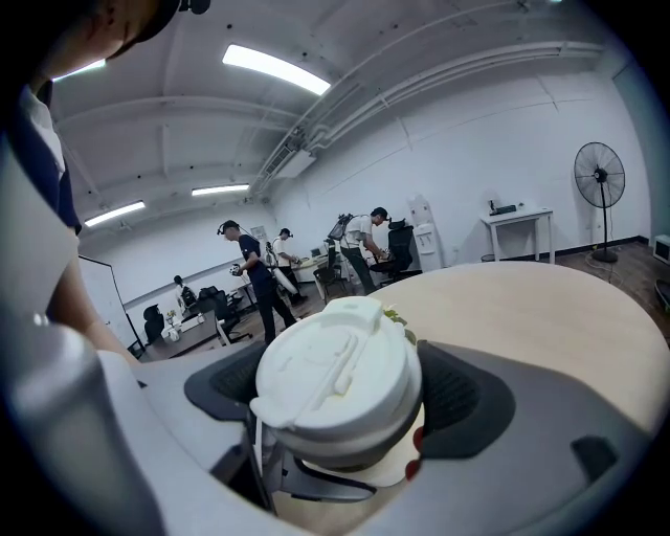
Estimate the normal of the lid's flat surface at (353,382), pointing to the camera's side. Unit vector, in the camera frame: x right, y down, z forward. x=-0.17, y=-0.89, z=-0.42
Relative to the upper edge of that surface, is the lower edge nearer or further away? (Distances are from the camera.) Nearer
